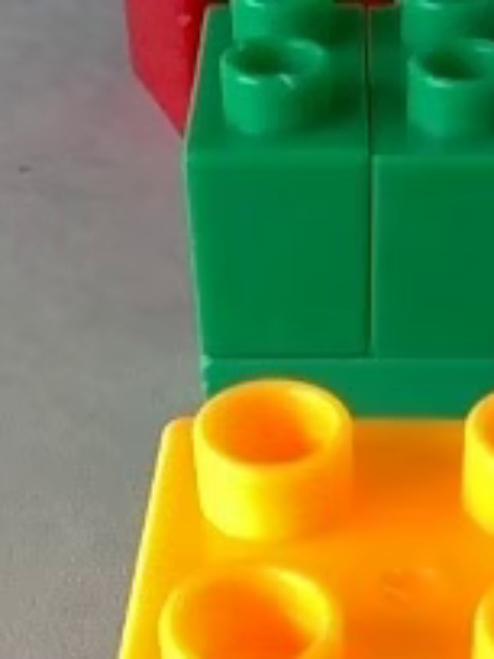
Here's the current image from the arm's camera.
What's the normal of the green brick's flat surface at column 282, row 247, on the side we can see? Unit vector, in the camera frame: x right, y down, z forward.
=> (-0.01, 0.49, -0.87)
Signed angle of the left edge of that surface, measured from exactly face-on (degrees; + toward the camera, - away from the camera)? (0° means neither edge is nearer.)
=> 1
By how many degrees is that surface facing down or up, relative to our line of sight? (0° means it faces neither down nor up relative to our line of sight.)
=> Down by 26°
